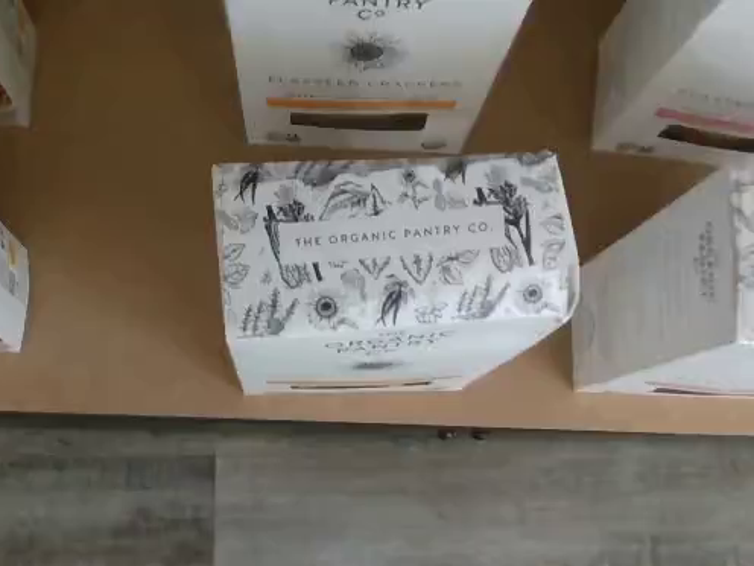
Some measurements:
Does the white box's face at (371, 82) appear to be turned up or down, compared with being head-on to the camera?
Down
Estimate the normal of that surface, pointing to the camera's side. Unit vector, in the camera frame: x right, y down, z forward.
[-0.02, 0.97, -0.23]
